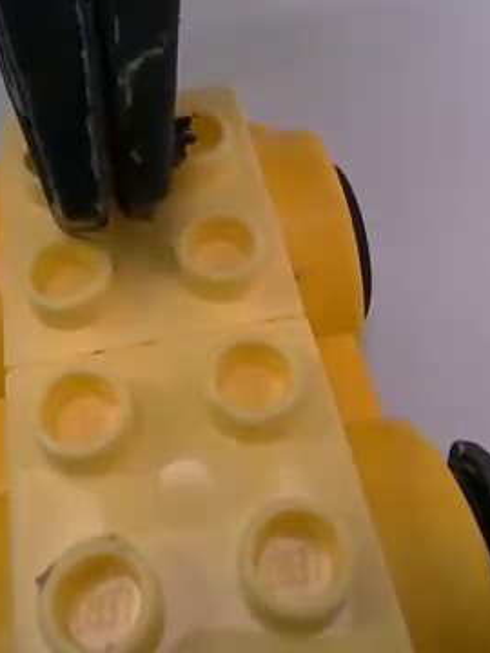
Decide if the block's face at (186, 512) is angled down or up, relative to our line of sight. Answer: up
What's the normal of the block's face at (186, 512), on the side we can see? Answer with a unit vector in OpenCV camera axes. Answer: [0.02, -0.45, -0.89]
